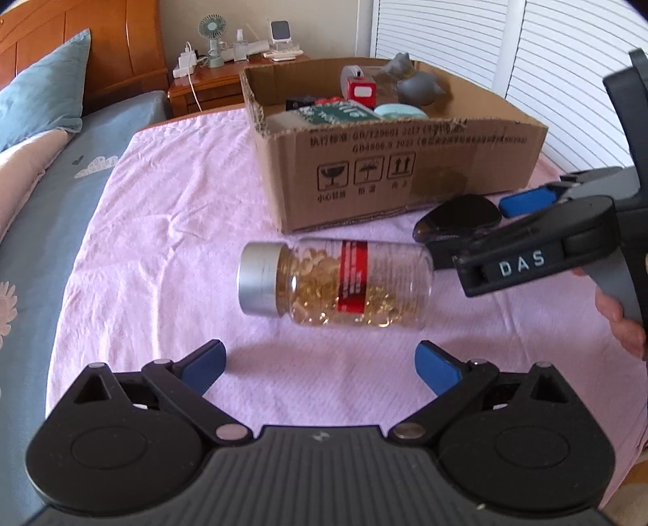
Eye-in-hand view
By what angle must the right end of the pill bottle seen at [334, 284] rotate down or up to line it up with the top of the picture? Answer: Turn it up by 2°.
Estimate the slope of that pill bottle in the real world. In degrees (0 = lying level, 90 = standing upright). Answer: 1°.
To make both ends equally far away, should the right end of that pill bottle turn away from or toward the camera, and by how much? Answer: 0°.
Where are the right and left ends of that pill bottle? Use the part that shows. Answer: [432, 288] and [237, 280]
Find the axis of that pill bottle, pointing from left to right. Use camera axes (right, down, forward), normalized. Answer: [1.00, 0.04, -0.04]
